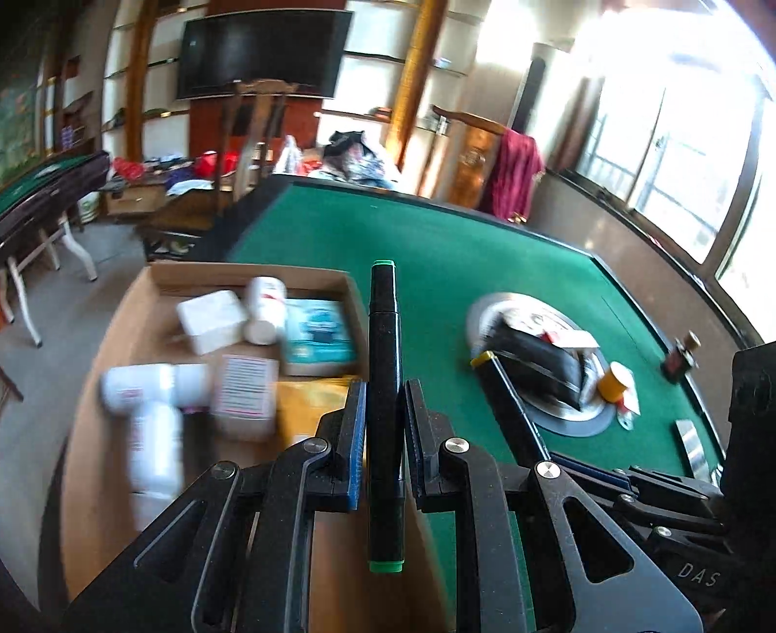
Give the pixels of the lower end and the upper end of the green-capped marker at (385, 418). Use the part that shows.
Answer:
(388, 573) and (383, 260)
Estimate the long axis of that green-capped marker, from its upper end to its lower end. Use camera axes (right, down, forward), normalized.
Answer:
x=0.02, y=0.83, z=-0.56
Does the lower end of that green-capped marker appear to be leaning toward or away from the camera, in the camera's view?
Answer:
Toward the camera.
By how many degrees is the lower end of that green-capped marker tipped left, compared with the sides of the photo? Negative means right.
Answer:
-1
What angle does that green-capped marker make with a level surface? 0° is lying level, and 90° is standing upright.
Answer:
14°.
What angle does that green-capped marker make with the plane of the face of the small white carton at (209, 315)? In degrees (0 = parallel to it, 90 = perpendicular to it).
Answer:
14°.
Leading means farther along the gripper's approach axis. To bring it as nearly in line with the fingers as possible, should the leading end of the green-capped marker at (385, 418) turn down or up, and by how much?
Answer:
Turn it 41° down.
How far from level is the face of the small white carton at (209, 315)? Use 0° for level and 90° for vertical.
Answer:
4°.
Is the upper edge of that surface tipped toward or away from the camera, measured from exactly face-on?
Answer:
Away from the camera.
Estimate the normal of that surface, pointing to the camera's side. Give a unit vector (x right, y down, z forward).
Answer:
x=0.28, y=-0.73, z=-0.62
